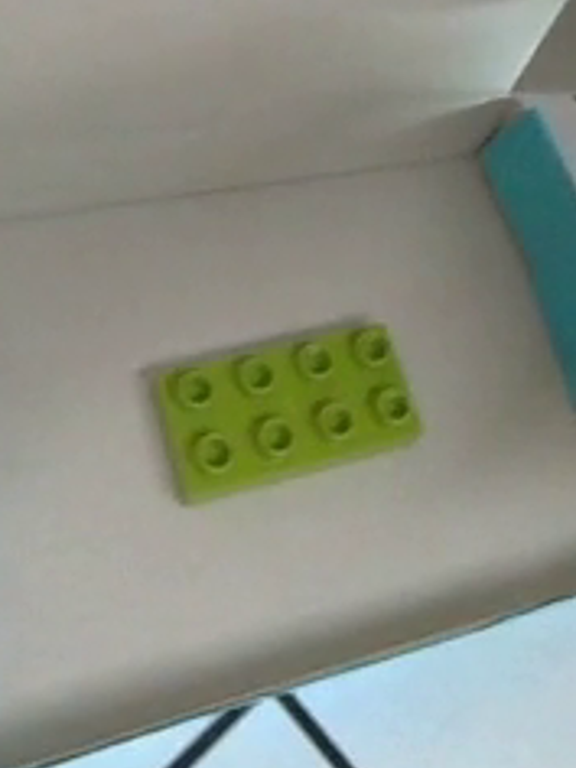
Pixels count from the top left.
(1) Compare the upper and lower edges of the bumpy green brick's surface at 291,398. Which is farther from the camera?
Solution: upper
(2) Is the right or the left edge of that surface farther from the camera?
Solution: right
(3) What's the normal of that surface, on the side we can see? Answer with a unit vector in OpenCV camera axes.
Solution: [0.24, -0.36, -0.90]
